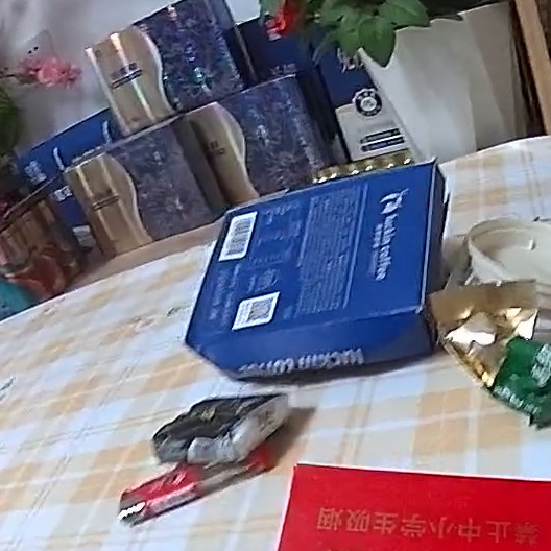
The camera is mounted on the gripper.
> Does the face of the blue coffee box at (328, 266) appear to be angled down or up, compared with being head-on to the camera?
up
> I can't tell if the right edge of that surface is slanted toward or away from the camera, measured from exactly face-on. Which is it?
toward
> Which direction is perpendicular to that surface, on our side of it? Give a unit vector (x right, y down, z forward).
[-0.52, -0.58, -0.63]
